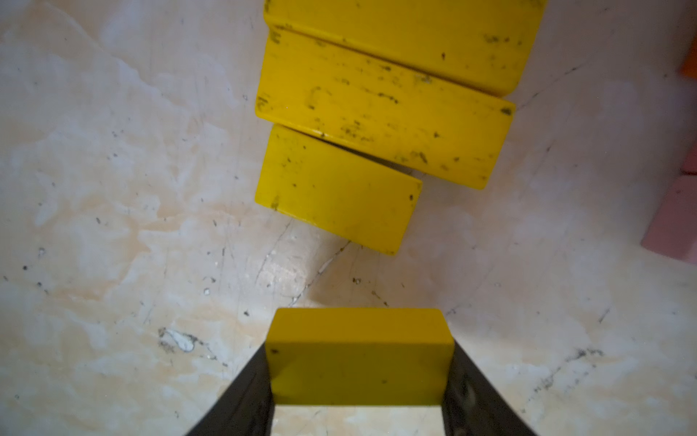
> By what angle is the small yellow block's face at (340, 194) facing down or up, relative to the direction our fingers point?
16 deg up.
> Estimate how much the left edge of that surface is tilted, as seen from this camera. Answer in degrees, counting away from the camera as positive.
6
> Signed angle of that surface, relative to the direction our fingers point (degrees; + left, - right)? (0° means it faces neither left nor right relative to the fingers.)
4
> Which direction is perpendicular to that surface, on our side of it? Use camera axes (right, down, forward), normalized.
x=-0.08, y=0.19, z=-0.98
